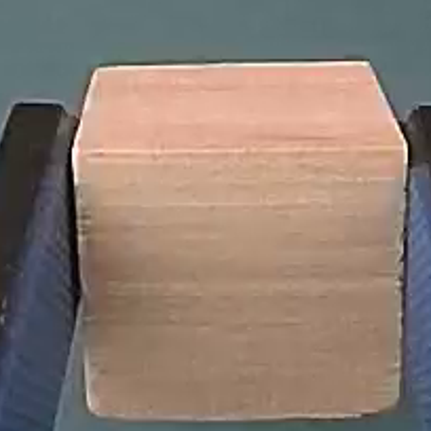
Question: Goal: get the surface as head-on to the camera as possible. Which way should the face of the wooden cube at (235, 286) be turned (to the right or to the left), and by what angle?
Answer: turn it 1° to the left

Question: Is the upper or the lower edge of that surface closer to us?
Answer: the upper edge

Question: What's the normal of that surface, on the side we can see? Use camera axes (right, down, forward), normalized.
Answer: [0.00, 0.57, -0.82]

